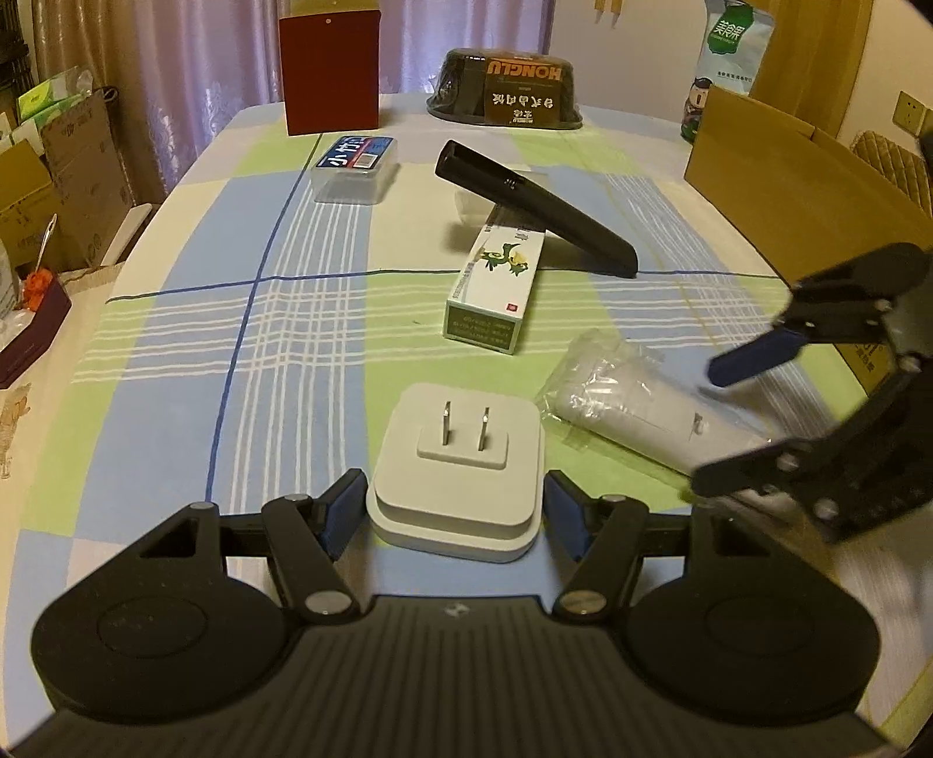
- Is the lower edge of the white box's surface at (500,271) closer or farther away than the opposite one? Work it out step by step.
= Normal (right, down, forward): x=0.09, y=-0.61, z=-0.79
Result: closer
